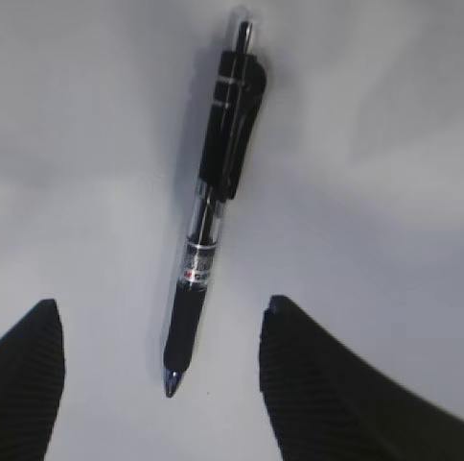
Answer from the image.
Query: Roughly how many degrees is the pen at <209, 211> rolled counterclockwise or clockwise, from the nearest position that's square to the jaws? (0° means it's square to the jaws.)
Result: CW by 10 degrees
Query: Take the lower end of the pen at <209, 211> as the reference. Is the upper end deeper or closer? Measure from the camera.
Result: Closer
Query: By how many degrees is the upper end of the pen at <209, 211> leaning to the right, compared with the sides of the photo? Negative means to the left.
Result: 13
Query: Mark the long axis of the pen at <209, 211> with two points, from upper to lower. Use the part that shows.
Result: <253, 21> and <167, 396>
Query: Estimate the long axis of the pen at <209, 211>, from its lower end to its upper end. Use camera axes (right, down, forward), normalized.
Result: x=0.23, y=-0.90, z=-0.38
